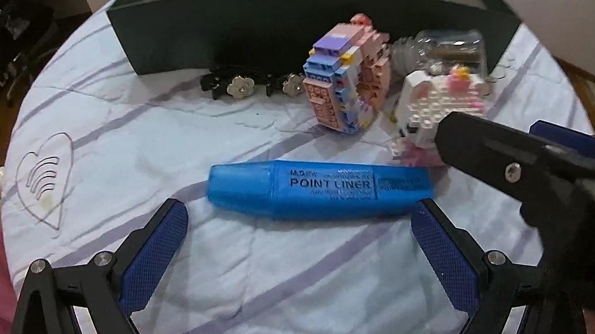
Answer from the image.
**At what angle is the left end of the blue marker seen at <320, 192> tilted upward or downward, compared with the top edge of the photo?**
1° up

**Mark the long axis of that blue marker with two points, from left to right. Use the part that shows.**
<207, 185> and <432, 190>

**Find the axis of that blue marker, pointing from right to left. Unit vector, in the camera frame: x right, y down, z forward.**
[-1.00, -0.05, -0.06]

